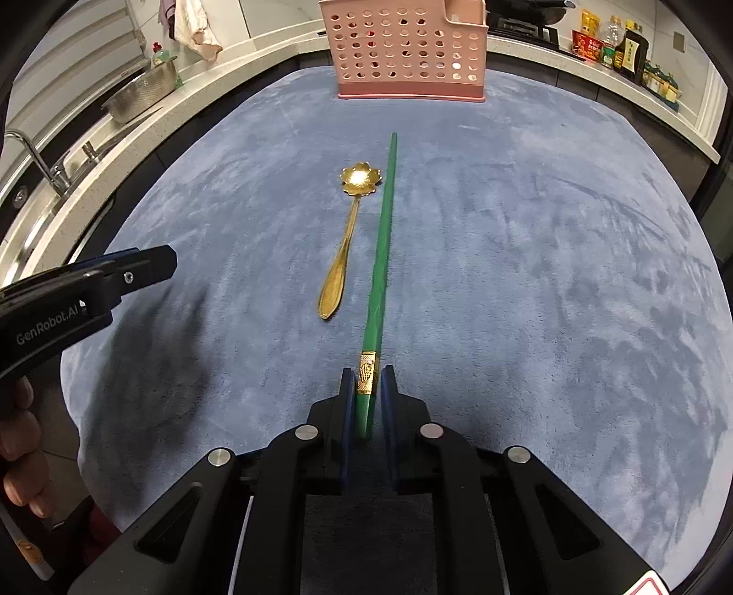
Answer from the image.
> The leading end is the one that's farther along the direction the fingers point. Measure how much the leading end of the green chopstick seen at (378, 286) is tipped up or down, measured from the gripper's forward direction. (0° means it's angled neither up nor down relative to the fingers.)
47 degrees up.
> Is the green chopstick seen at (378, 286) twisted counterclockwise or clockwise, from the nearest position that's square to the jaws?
Clockwise.
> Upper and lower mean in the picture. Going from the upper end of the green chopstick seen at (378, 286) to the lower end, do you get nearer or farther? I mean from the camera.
Nearer.
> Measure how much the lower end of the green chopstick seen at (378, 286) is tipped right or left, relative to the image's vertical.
6 degrees left.
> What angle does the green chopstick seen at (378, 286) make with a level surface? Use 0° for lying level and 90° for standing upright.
1 degree.
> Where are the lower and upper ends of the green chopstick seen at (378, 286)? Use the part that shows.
(360, 441) and (395, 132)
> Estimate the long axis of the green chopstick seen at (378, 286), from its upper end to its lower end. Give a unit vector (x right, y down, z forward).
(-0.12, 0.86, -0.50)
